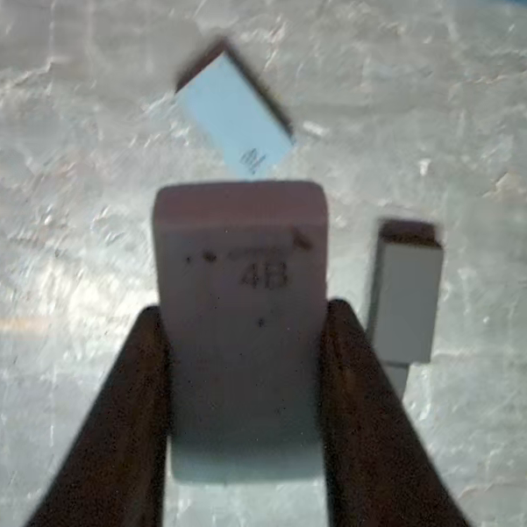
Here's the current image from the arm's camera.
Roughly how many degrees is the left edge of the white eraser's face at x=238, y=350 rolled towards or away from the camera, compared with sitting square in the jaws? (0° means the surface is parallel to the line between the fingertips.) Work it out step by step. Normal (right, down, forward): [0.04, 0.57, -0.82]
Line between the fingertips: [1.00, -0.01, 0.03]
Result: 1° towards the camera.
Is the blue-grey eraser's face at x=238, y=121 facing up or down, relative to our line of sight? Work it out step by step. Normal (right, down, forward): [0.09, 0.42, -0.90]
Result: Down.
